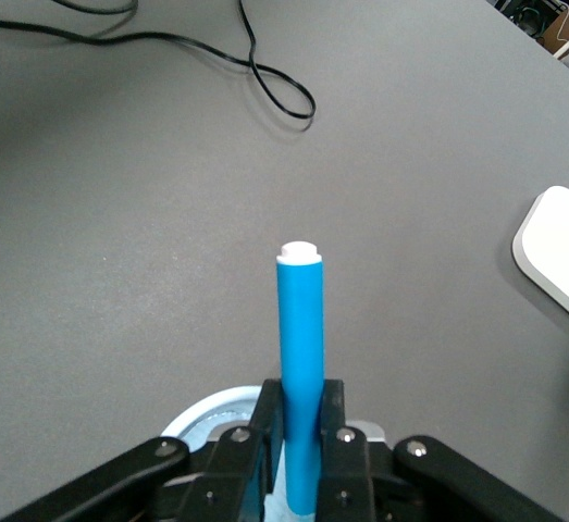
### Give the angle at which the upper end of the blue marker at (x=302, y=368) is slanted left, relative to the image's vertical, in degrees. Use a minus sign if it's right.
0

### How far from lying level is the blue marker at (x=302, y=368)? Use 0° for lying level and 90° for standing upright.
34 degrees.

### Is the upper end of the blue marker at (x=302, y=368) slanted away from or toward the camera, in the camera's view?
Toward.

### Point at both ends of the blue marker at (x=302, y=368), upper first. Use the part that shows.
(x=302, y=241) and (x=303, y=513)

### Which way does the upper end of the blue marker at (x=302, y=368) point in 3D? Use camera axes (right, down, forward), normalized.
[-0.01, -0.98, -0.21]

